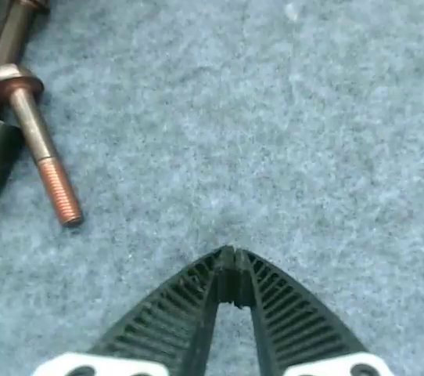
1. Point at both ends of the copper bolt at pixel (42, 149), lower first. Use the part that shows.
(74, 225) and (7, 64)
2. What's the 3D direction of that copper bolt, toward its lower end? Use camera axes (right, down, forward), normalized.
(0.43, 0.88, -0.21)
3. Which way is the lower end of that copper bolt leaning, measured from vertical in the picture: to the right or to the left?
right
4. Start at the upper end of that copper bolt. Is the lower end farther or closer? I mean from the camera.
closer
